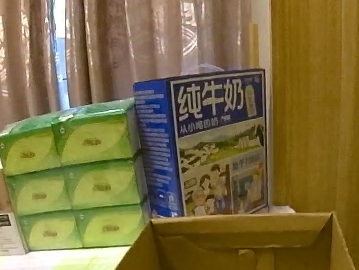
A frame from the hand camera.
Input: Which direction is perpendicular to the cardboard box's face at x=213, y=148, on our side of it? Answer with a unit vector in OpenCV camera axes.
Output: [0.63, 0.07, -0.77]
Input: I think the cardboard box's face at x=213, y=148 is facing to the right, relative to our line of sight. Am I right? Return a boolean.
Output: true
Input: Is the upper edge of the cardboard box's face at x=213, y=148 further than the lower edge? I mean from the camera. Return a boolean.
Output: false
